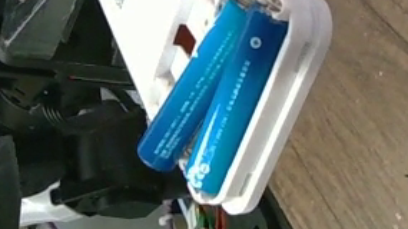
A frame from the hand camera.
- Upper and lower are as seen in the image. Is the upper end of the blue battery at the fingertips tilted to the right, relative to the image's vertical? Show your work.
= Ends: upper 273,13; lower 198,190
Result: Yes
